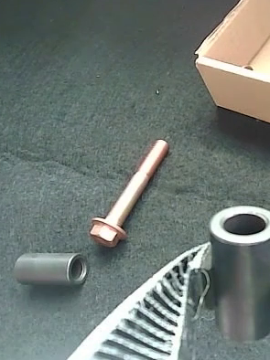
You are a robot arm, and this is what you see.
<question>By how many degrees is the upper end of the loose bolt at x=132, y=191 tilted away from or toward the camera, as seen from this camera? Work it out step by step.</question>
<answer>Ends: upper x=165, y=141; lower x=98, y=243
Axis, lower to upper (right, down, forward): (0.47, -0.75, 0.47)
Result: away by 27 degrees</answer>
